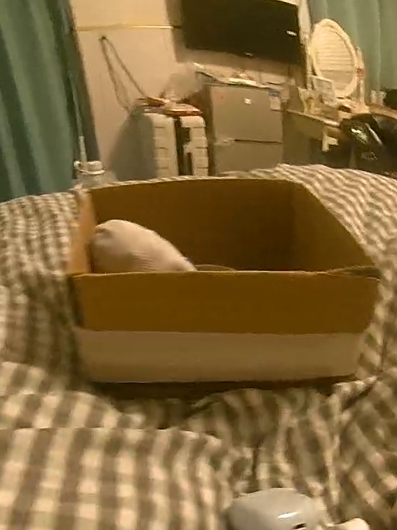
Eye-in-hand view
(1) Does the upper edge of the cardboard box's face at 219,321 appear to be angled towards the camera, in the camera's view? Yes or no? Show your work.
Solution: Normal (right, down, forward): [0.14, 0.43, -0.89]
Result: Yes.
